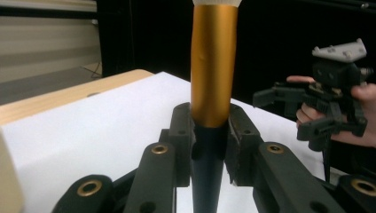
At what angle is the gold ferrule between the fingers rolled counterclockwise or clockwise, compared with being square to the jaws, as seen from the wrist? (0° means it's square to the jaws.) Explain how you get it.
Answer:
Ends: lower [210, 127]; upper [215, 4]
Axis, upper to lower (right, down, forward): (0.00, 0.93, 0.36)
Fingers: (0.00, -0.30, 0.95)
Result: 0 degrees
